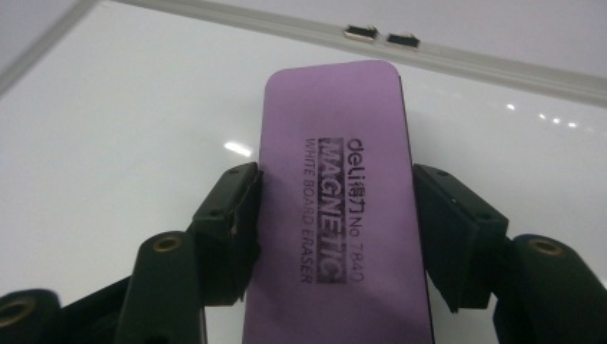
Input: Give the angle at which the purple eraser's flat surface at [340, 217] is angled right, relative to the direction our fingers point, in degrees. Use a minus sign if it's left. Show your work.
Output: Normal (right, down, forward): (-0.16, -0.35, -0.92)
Fingers: (-0.01, -0.30, 0.96)
Result: -12
